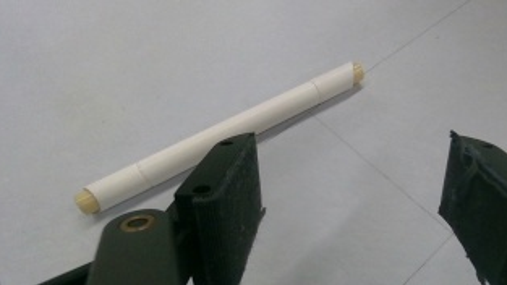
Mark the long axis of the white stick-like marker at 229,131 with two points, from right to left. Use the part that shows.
362,68 and 79,205
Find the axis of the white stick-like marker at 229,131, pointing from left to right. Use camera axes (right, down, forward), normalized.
[0.88, -0.46, 0.12]
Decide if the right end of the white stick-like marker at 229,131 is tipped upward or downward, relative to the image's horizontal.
Upward.
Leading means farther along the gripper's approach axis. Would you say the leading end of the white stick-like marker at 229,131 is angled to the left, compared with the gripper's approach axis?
No.
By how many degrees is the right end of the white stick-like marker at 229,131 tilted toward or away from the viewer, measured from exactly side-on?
Away from the viewer by 5 deg.
